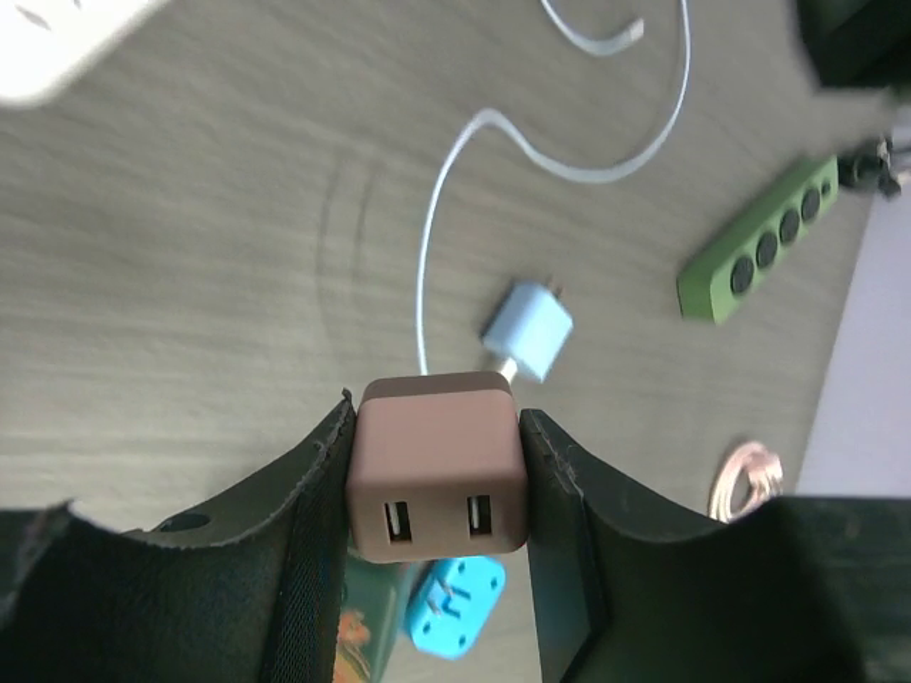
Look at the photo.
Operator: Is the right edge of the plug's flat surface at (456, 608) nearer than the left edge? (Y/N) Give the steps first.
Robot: Normal (right, down, forward): x=0.59, y=0.15, z=-0.79
Result: N
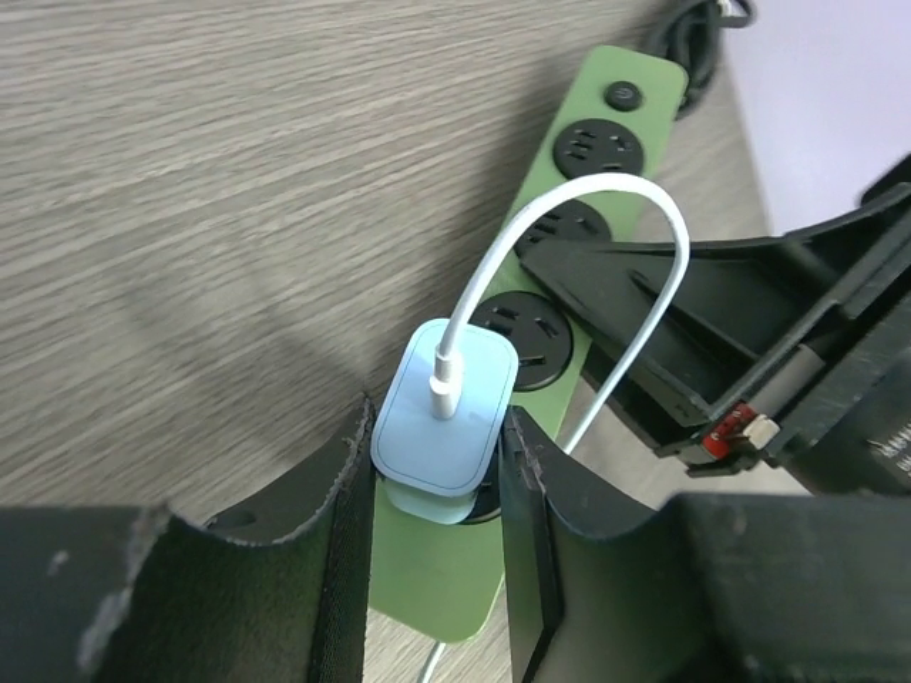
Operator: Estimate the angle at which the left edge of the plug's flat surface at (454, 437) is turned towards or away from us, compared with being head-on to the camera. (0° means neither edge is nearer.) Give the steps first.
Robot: Normal (right, down, forward): x=0.02, y=-0.43, z=-0.90
Result: 1° towards us
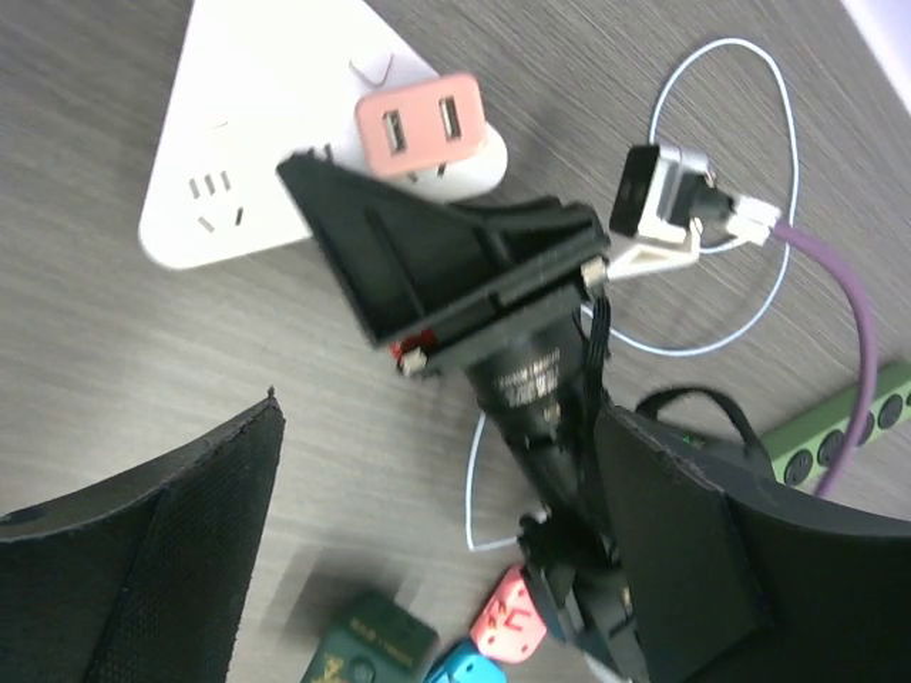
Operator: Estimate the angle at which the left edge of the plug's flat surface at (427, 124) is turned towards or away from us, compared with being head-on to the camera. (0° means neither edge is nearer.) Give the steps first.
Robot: Normal (right, down, forward): x=0.05, y=0.34, z=-0.94
Result: 0°
